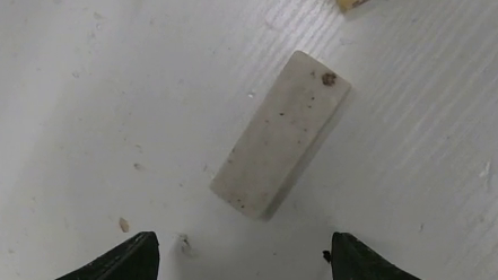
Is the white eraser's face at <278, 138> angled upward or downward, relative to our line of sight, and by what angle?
Downward by 3°.

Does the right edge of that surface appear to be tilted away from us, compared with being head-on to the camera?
No.

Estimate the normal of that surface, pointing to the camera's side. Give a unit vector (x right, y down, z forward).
(-0.29, 0.06, -0.96)

